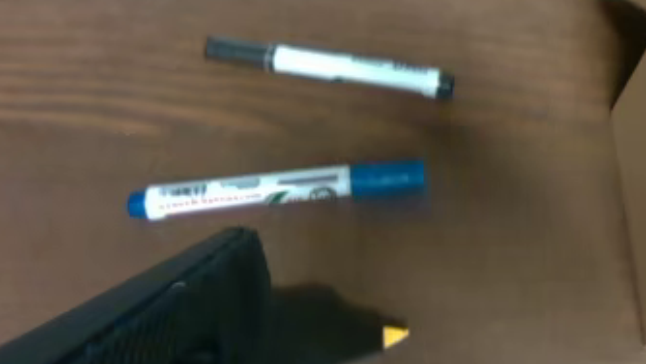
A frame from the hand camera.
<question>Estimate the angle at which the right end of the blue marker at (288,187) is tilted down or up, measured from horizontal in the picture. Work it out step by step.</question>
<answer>Ends: right (424,174); left (128,203)
Result: 6° up</answer>
